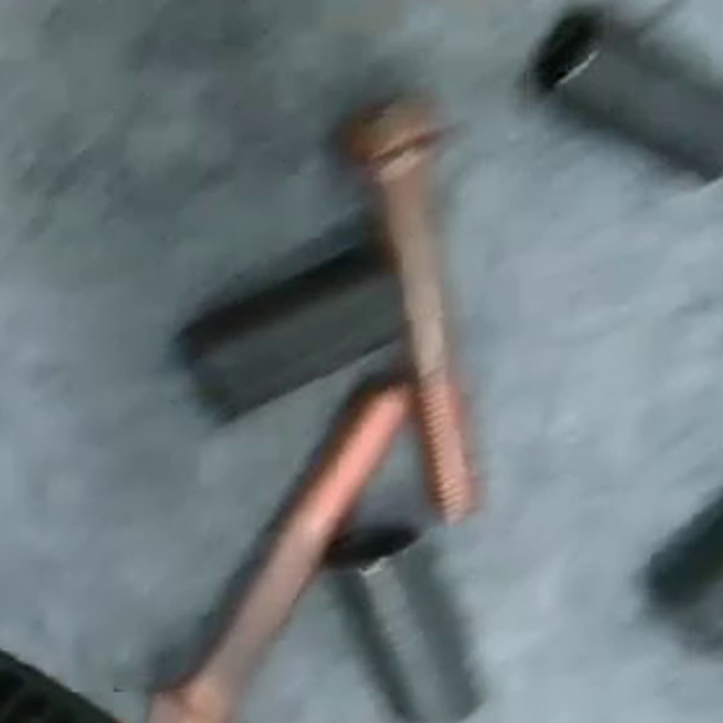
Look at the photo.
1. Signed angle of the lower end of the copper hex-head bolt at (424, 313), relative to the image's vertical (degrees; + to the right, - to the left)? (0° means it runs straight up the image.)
10
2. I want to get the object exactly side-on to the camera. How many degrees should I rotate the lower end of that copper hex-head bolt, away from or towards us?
Turn it towards us by 13 deg.
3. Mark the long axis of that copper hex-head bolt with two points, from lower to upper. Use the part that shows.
(461, 519) and (388, 104)
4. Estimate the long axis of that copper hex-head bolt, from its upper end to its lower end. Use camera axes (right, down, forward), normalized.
[0.18, 0.95, 0.25]
